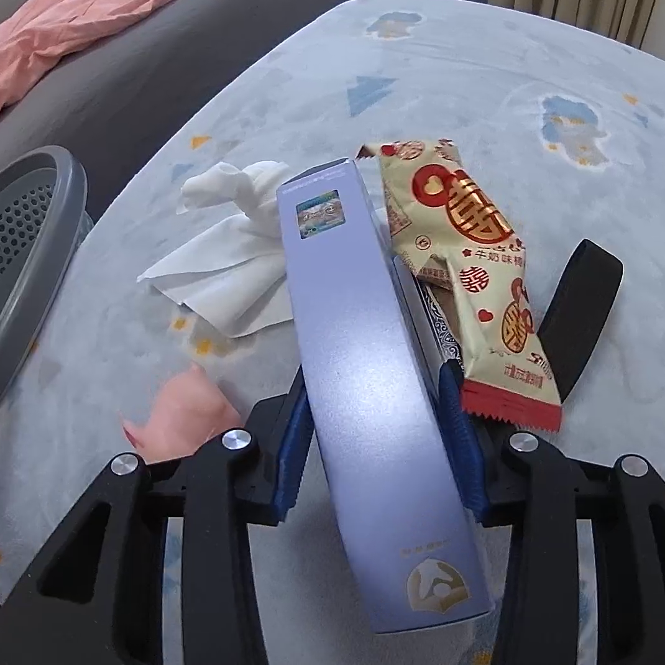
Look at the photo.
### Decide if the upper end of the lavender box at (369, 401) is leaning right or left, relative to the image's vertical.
left

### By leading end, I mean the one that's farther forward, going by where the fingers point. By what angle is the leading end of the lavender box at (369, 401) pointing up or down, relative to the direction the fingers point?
up by 41°

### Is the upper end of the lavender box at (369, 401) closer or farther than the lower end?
farther

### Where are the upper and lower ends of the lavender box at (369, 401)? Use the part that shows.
(319, 164) and (430, 630)

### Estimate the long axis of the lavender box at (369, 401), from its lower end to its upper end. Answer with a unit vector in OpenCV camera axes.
x=-0.17, y=-0.88, z=0.44

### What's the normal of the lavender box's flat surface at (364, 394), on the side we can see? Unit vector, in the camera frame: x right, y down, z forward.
x=-0.28, y=-0.38, z=-0.88

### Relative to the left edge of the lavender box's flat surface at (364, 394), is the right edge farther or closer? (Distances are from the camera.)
closer

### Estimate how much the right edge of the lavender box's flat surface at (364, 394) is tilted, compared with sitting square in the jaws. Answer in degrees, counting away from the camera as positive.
-10

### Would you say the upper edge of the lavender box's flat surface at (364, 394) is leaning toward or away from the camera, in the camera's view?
away

